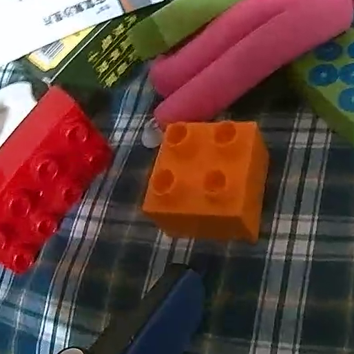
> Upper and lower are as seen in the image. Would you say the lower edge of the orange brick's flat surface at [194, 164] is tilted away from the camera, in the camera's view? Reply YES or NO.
NO
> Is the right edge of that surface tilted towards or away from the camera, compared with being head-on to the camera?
towards the camera
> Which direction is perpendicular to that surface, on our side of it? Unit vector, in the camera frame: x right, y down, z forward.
[-0.42, -0.44, -0.80]
